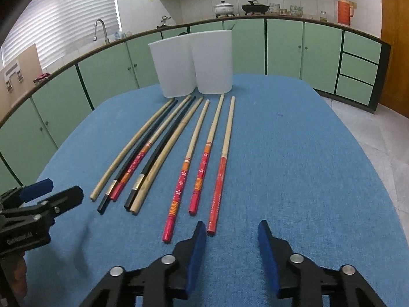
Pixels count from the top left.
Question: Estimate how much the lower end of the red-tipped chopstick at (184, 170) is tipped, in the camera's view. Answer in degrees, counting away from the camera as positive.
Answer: -51

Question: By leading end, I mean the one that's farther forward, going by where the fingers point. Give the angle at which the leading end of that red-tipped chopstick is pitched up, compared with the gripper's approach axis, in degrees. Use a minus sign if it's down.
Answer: 34

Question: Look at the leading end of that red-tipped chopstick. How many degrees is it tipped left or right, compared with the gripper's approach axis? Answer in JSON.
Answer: {"direction": "right", "degrees": 2}

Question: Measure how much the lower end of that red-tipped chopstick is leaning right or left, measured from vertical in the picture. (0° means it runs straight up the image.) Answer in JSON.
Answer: {"direction": "left", "degrees": 16}

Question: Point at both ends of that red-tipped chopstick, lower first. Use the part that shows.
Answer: (166, 243) and (208, 99)

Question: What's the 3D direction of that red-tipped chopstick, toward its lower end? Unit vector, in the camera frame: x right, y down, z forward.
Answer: x=-0.14, y=0.65, z=-0.74

